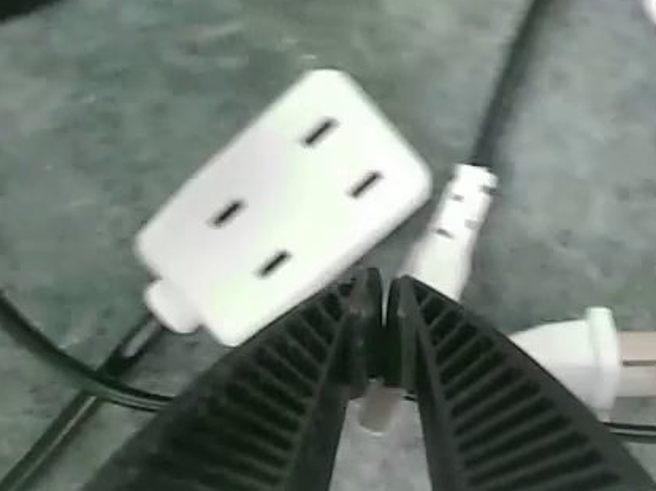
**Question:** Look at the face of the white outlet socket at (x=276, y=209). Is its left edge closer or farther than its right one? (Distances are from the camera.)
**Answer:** farther

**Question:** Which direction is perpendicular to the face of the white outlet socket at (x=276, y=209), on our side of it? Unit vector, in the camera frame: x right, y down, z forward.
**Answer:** (-0.19, 0.12, -0.98)

